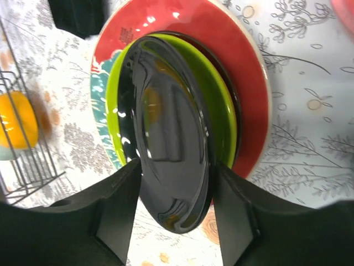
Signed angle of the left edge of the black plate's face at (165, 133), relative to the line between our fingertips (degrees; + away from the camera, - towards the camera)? 51
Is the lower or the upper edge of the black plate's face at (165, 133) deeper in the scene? The lower edge
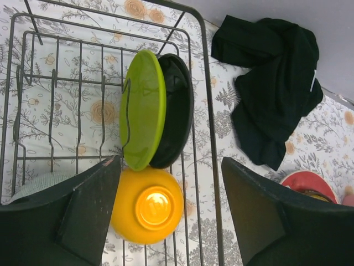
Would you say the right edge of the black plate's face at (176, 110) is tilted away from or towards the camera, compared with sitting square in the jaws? Towards the camera
